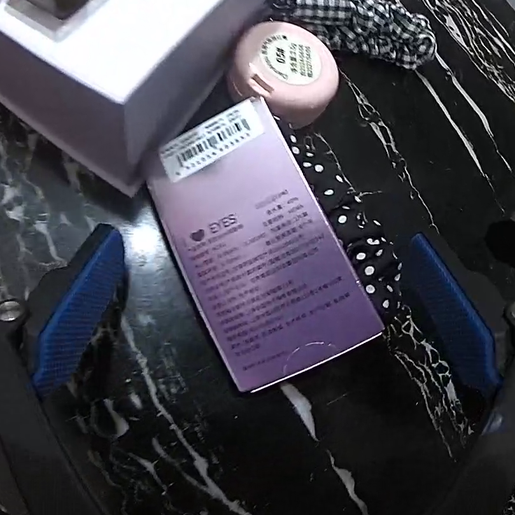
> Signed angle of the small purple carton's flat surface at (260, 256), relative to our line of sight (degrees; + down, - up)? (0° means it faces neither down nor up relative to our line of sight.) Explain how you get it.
Normal (right, down, forward): [-0.19, 0.00, -0.98]
Result: 0
